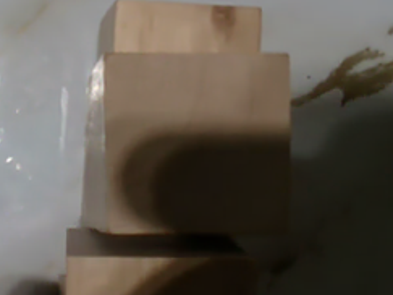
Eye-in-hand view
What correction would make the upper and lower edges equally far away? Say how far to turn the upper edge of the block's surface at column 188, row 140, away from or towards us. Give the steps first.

Normal (right, down, forward): x=0.29, y=0.02, z=-0.96
Result: Turn it 1 degree away from us.

